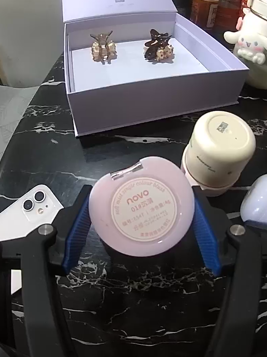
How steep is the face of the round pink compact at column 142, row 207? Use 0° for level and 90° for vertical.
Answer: 8°
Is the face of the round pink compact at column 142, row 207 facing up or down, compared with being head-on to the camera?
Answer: up
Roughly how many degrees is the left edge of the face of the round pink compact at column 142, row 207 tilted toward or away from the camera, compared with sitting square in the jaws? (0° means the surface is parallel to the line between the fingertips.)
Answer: toward the camera by 1°
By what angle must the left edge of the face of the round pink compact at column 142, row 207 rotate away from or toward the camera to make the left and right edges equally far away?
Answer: turn it away from the camera by 2°
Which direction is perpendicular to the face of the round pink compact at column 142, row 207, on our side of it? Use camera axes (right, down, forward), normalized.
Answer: [0.00, -0.34, -0.94]
